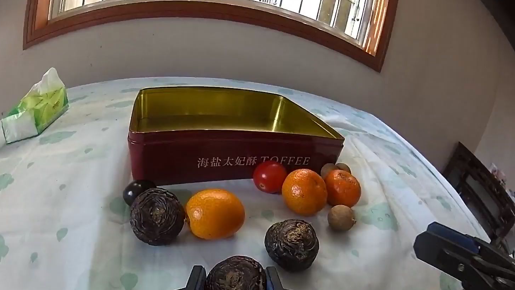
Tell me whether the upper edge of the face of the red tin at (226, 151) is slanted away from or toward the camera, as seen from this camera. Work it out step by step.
Normal (right, down, forward): x=0.39, y=0.44, z=-0.81
Result: Toward the camera.

